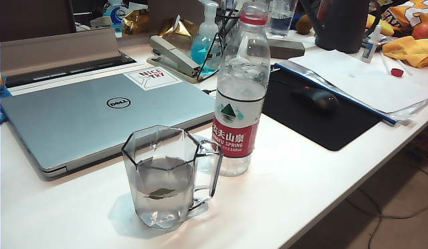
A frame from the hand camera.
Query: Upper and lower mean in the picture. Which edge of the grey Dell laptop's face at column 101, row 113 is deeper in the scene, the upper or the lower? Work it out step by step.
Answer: Normal (right, down, forward): x=0.09, y=-0.84, z=-0.53
Result: the upper edge
